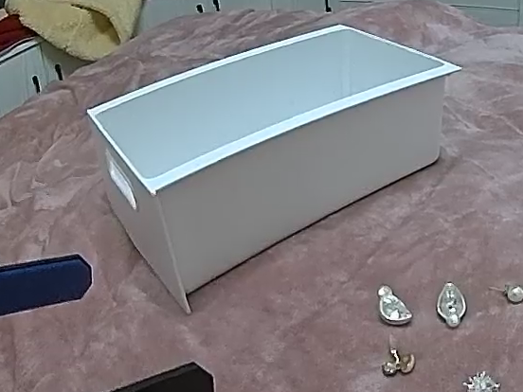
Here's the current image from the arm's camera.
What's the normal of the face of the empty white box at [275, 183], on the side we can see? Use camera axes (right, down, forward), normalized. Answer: x=0.54, y=0.48, z=-0.69
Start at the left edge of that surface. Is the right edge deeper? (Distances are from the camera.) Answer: yes
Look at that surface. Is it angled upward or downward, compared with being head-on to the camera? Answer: downward
